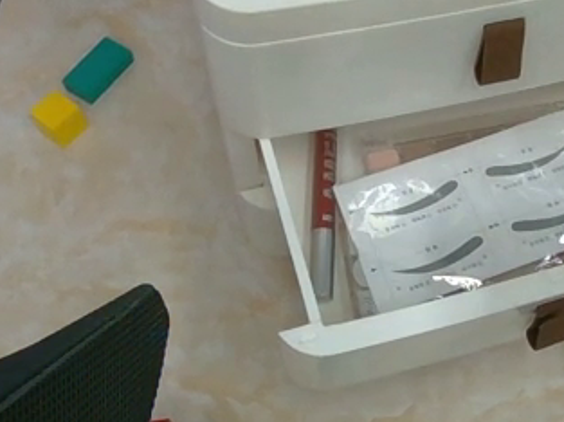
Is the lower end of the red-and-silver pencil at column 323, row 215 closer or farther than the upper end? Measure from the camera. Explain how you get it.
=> Ends: lower column 321, row 300; upper column 325, row 130
Axis, upper to lower (right, down, forward): (-0.04, 0.92, -0.40)
Result: closer
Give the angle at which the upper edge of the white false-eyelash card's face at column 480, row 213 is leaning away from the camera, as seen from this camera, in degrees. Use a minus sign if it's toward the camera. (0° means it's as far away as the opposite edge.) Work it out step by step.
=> Normal (right, down, forward): (-0.13, -0.37, -0.92)
Result: 22
